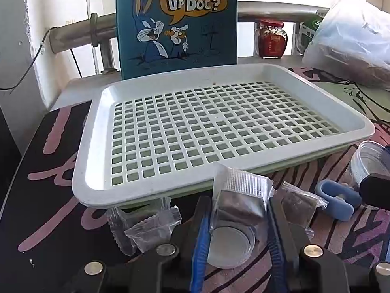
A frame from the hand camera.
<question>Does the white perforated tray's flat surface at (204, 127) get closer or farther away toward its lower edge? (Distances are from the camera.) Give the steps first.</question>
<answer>Normal (right, down, forward): (-0.07, -0.81, -0.58)
Result: Closer</answer>
